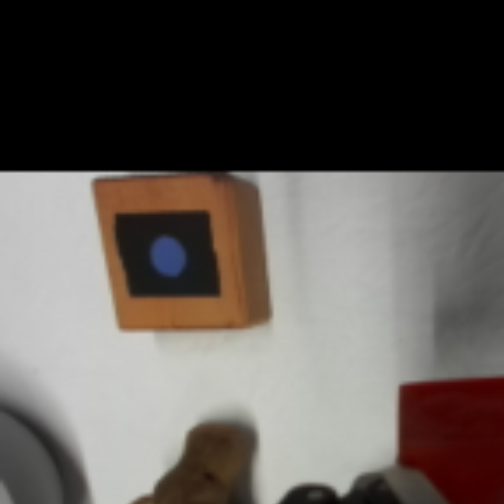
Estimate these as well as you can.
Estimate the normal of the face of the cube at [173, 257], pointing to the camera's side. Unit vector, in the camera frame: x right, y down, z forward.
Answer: (-0.41, -0.04, -0.91)
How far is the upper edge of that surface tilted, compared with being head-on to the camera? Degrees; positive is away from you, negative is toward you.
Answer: 0
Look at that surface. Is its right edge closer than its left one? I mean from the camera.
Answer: Yes
